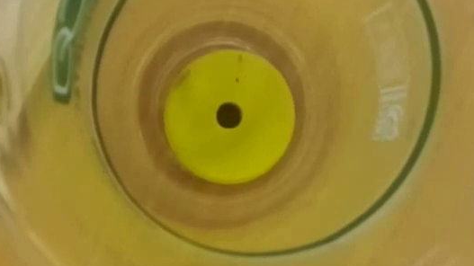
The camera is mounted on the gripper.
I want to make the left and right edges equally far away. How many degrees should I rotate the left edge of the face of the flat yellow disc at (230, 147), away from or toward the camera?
turn it away from the camera by 7 degrees
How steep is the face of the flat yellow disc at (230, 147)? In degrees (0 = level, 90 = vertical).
2 degrees
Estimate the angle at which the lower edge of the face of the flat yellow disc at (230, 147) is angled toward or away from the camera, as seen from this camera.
0 degrees
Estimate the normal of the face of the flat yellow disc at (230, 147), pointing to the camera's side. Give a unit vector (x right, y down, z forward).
x=0.13, y=-0.02, z=-0.99
